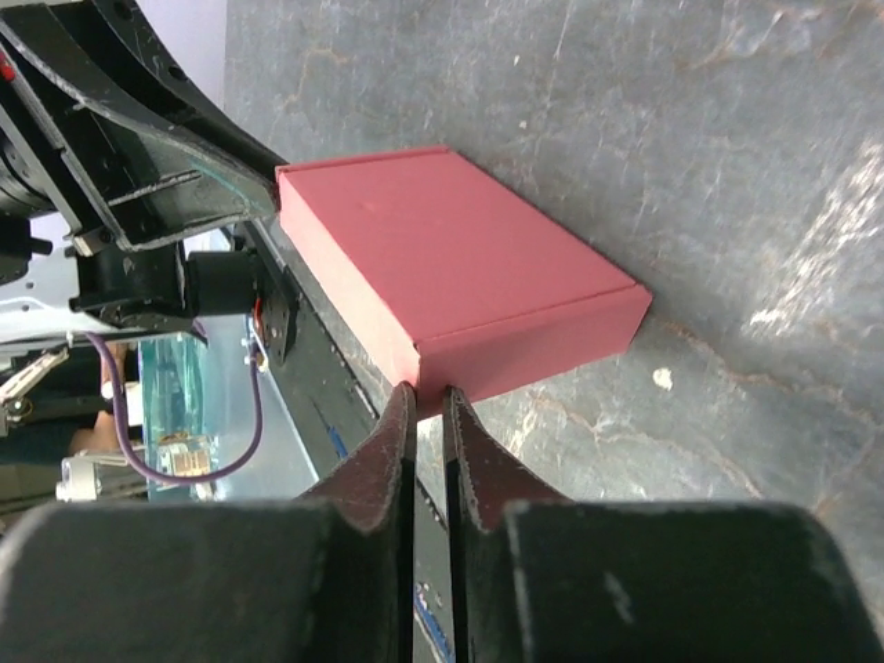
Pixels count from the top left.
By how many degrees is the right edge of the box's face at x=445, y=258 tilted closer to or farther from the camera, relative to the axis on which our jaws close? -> 4° farther
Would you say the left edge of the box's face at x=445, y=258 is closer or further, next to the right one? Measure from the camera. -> closer
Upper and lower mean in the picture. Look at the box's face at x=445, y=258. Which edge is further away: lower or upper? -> upper
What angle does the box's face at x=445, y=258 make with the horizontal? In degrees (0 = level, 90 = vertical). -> 77°
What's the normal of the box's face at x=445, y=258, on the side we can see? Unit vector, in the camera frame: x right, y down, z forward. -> (0.08, -0.78, -0.62)
